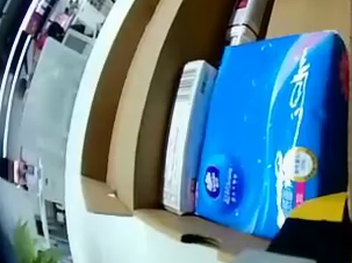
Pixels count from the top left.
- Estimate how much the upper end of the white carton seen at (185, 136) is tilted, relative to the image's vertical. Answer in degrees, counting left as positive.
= -9
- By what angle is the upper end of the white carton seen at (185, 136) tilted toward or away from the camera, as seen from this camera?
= 7 deg away.
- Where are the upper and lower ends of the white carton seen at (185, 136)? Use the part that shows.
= (203, 60) and (177, 214)
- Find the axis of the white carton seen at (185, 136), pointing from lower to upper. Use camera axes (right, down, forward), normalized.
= x=0.22, y=-0.97, z=0.12
